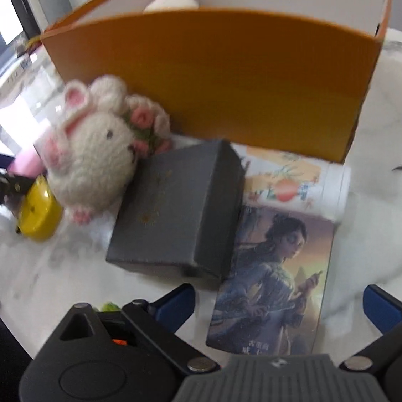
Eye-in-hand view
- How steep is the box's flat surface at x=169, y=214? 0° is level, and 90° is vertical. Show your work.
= Normal (right, down, forward): [-0.50, -0.47, -0.73]
Up: [-0.24, -0.46, -0.85]
Result: 16°
